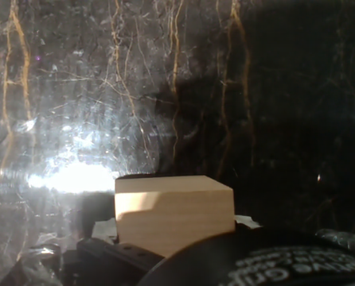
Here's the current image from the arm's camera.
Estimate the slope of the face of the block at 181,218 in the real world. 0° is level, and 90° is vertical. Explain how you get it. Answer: Normal (right, down, forward): (0.21, 0.05, -0.98)
Up: (0.16, 0.01, -0.99)
Result: 4 degrees.
